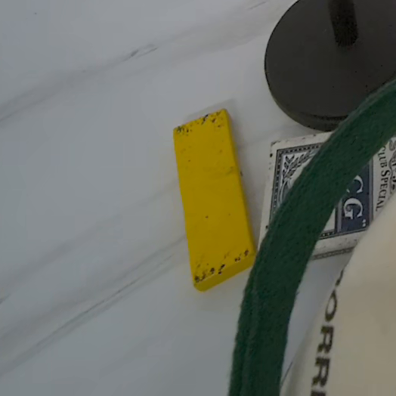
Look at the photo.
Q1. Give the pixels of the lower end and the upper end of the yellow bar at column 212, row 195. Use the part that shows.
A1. column 225, row 281 and column 201, row 115

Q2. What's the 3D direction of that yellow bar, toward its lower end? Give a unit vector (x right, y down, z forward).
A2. x=0.22, y=0.90, z=-0.39

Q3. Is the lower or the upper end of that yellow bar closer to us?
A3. the lower end

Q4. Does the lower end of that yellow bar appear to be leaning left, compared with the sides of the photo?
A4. no

